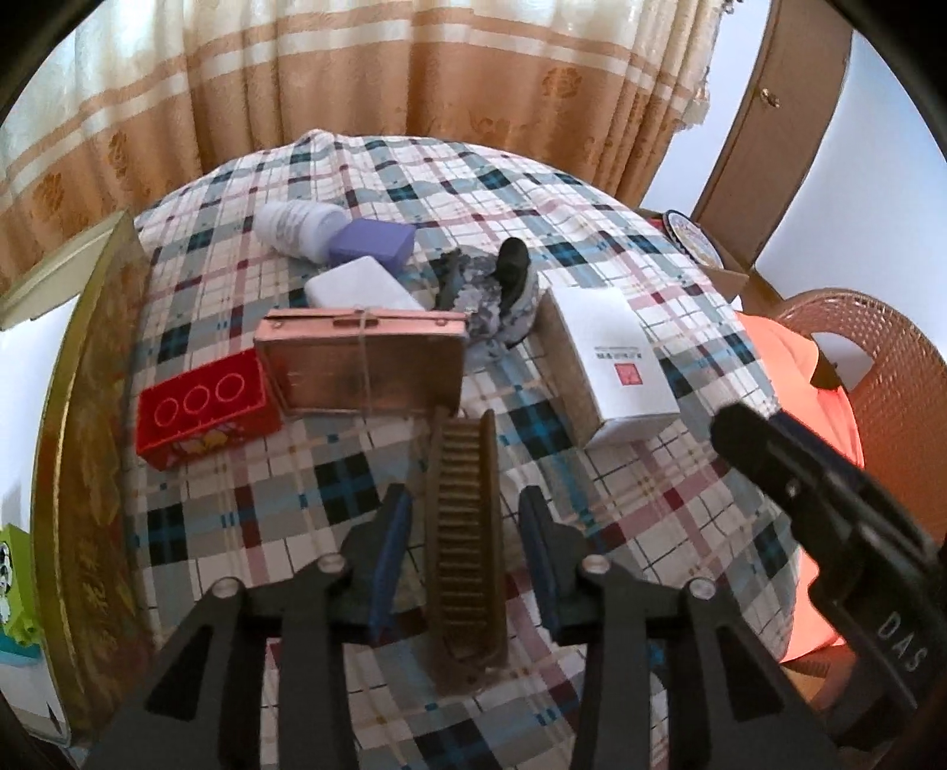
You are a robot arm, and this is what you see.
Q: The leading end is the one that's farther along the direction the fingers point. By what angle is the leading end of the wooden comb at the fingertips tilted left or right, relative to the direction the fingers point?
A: 3° left
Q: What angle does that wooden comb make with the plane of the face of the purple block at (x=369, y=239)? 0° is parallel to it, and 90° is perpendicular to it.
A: 9°
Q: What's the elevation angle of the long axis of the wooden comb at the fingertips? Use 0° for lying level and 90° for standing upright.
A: 9°
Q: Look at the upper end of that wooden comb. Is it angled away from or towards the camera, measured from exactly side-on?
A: away
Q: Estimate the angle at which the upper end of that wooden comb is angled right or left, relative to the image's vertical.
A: 3° left
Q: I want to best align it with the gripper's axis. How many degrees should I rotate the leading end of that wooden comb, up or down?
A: turn it 36° down
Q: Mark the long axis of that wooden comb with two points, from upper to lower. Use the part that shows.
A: (x=458, y=411) and (x=471, y=668)
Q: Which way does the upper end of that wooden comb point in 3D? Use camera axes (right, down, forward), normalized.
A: x=-0.06, y=-0.74, z=0.67
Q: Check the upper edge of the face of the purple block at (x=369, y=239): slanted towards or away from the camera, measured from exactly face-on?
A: away
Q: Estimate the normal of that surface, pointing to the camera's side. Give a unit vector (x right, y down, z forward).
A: x=0.15, y=-0.55, z=-0.82
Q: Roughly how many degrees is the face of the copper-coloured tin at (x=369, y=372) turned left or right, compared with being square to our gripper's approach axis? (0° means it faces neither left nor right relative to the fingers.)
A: 5° right
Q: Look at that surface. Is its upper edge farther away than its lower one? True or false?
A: false
